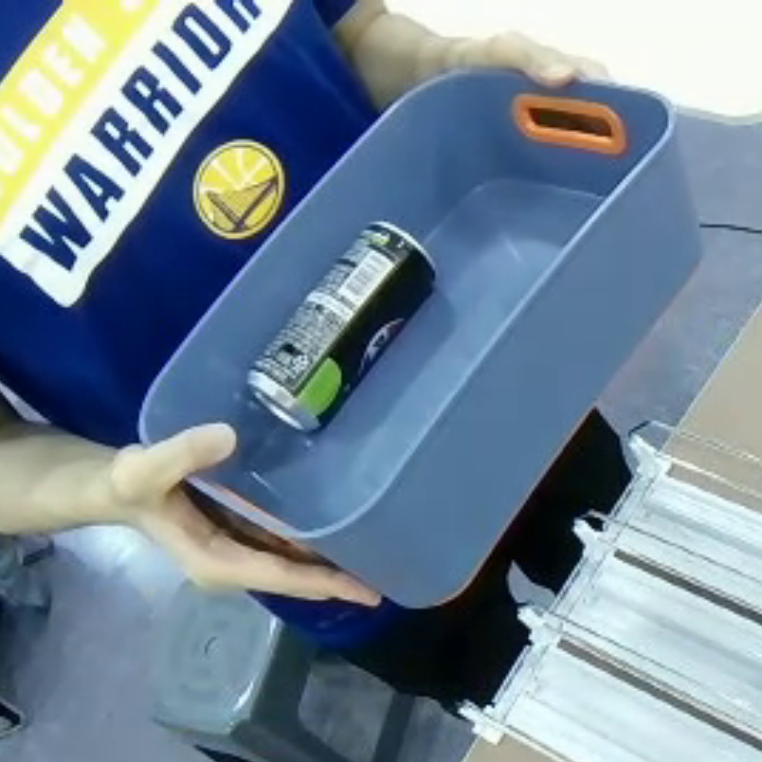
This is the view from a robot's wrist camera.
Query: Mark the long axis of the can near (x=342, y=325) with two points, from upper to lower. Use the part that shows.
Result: (x=413, y=238) and (x=274, y=415)
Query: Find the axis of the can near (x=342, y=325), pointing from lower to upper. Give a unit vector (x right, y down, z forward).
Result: x=0.60, y=-0.78, z=0.18
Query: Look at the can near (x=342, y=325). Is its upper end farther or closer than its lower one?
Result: farther
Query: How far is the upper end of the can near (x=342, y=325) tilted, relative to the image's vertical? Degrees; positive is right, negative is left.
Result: 38
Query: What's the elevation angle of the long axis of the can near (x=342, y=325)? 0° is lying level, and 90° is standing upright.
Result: 2 degrees
